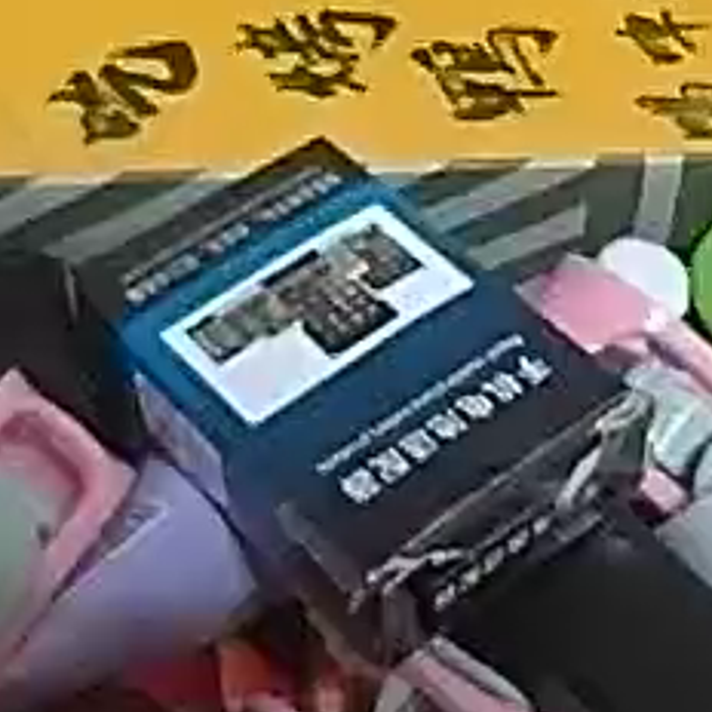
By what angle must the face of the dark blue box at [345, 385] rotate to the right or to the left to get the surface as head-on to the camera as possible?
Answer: turn it right by 5 degrees
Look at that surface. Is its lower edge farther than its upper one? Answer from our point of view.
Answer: no
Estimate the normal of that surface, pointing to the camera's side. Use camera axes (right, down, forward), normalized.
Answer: [-0.07, -0.65, -0.76]
